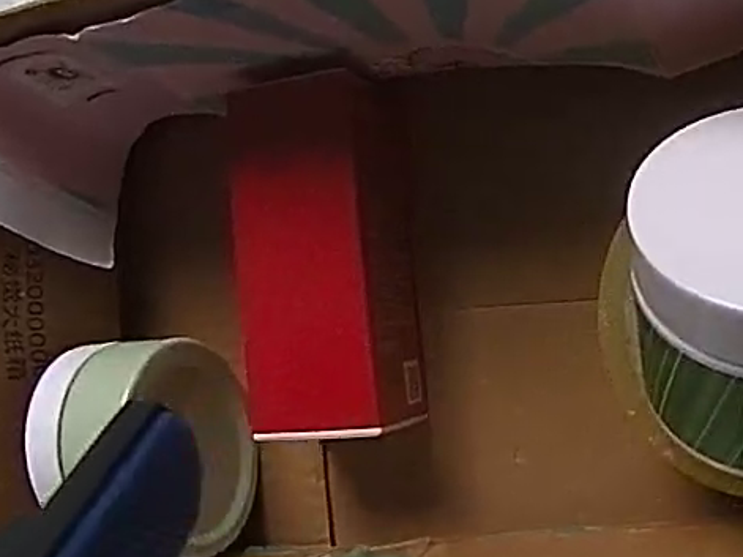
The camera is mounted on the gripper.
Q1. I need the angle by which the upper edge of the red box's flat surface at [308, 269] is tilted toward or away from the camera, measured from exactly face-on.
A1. away from the camera by 2 degrees

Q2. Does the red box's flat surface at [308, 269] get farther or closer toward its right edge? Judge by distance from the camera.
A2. closer

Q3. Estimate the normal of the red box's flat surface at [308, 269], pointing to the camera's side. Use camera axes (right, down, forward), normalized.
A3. x=-0.38, y=-0.03, z=-0.92

